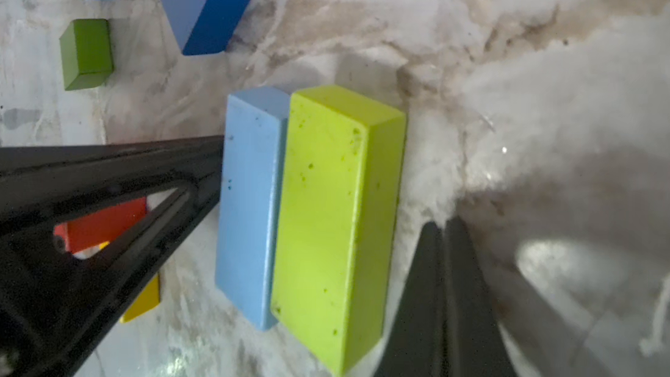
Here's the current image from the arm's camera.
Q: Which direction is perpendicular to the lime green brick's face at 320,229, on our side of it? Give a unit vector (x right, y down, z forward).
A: (-0.74, 0.28, -0.61)
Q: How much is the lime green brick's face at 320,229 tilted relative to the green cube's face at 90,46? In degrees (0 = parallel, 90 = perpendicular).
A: 88°
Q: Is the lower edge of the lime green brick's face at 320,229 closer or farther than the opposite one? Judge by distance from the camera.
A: Farther
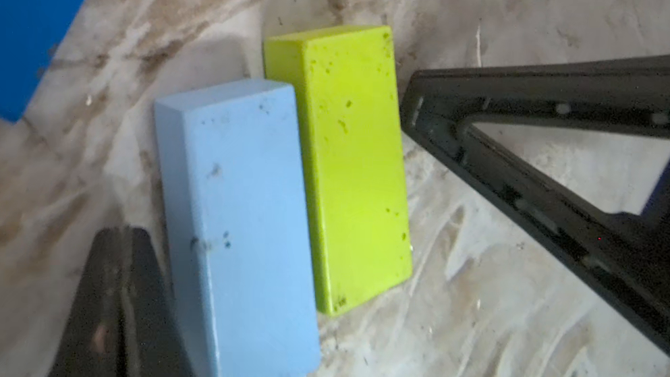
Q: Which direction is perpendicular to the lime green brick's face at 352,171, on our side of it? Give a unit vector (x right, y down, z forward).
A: (0.71, 0.25, -0.66)
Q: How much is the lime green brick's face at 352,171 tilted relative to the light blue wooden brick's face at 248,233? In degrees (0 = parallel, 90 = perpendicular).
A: 1°
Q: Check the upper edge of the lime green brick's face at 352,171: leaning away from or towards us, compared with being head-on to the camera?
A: Towards
